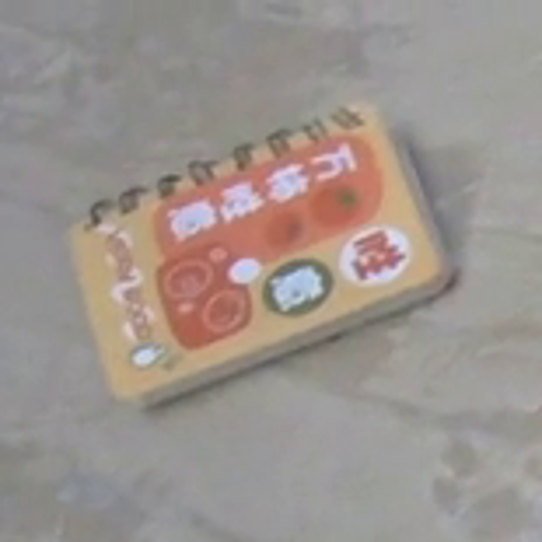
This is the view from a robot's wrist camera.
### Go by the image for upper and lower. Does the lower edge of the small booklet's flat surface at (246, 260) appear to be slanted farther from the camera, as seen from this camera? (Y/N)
N

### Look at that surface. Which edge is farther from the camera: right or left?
The left edge

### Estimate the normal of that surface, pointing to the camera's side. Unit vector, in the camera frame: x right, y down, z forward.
[-0.48, -0.62, -0.62]

